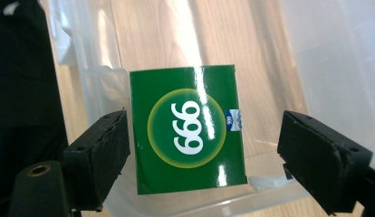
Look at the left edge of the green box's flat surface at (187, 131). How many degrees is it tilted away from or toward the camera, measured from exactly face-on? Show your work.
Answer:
Normal (right, down, forward): (0.05, -0.08, -1.00)
Result: 2 degrees toward the camera.
